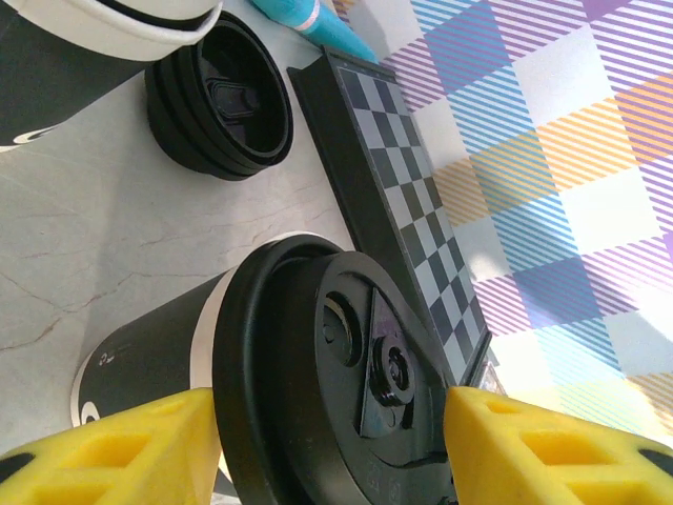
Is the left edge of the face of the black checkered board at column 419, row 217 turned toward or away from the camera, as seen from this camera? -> toward
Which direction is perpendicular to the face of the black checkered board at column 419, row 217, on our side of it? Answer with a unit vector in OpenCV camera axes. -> x=0.80, y=-0.28, z=-0.52
